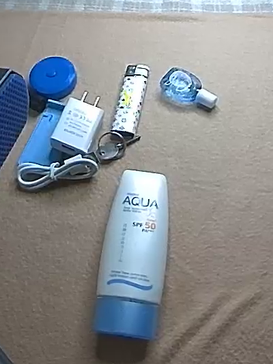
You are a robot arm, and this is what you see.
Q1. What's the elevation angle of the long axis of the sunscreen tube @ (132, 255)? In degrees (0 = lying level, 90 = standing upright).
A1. 3°

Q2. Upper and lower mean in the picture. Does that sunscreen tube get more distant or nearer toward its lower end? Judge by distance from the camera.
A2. Nearer

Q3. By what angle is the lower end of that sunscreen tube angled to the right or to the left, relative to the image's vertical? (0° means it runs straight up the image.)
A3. 8° left

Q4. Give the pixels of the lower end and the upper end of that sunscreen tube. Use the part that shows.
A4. (122, 336) and (144, 171)

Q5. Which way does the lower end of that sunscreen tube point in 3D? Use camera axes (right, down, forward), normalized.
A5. (-0.15, 0.89, -0.43)

